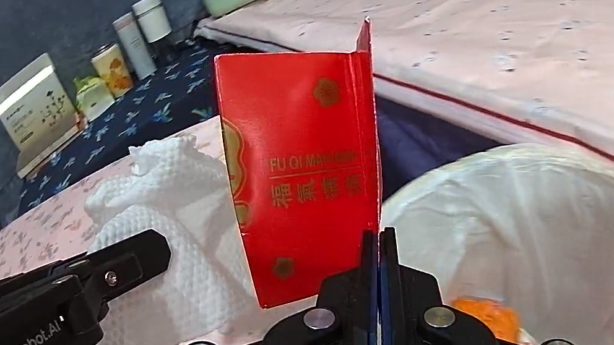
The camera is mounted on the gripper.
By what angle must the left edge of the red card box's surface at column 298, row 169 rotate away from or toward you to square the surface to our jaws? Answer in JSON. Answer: {"turn": "away", "degrees": 13}
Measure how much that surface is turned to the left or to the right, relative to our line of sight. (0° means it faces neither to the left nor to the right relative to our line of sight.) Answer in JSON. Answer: {"direction": "right", "degrees": 1}
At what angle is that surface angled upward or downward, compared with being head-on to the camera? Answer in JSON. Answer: {"direction": "down", "degrees": 10}
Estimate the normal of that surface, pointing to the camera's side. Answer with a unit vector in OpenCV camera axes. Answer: x=0.05, y=0.19, z=-0.98
